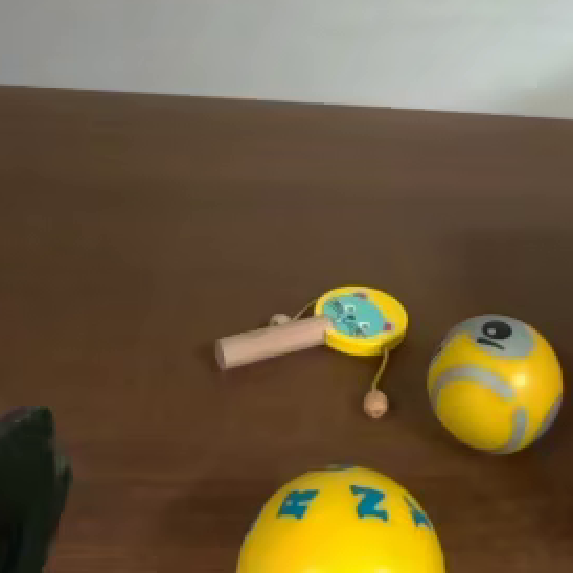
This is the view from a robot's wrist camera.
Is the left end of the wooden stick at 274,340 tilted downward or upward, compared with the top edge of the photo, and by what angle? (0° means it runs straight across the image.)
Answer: down by 13°
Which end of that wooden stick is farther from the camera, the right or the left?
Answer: right
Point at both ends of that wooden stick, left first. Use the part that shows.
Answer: 216,354 and 330,327
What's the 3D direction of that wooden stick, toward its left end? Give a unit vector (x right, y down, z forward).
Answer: [-0.91, 0.17, -0.37]
